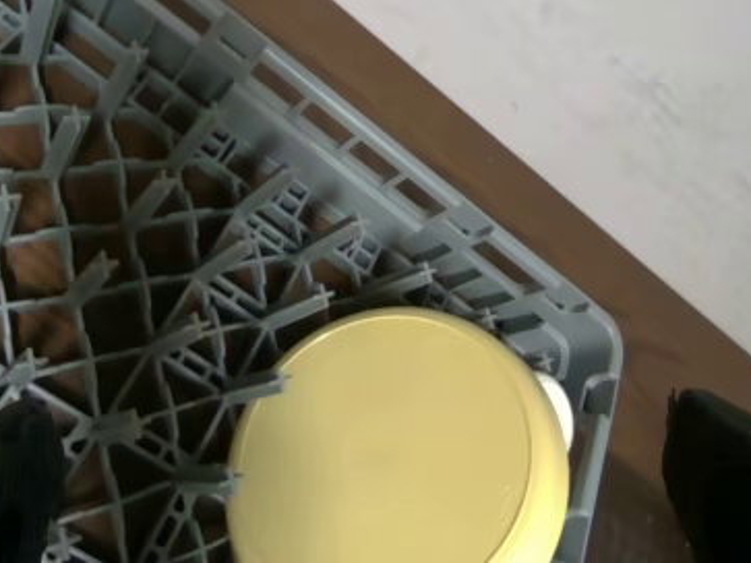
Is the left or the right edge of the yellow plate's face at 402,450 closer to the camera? right
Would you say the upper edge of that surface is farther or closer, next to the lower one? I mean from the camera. farther
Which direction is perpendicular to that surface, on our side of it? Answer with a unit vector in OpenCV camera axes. [-0.24, -0.56, -0.79]
